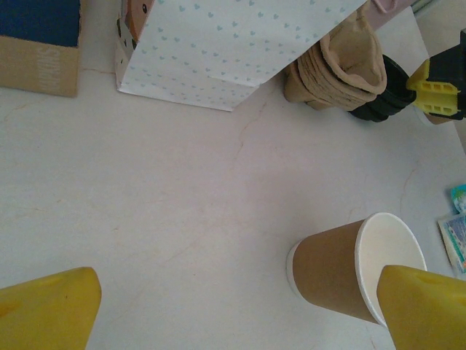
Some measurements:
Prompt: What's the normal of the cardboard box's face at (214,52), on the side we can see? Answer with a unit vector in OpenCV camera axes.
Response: x=0.09, y=0.95, z=-0.30

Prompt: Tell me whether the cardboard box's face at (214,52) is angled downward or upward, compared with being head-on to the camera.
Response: downward

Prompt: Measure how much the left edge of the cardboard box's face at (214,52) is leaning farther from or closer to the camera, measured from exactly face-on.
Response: 5 degrees closer to the camera

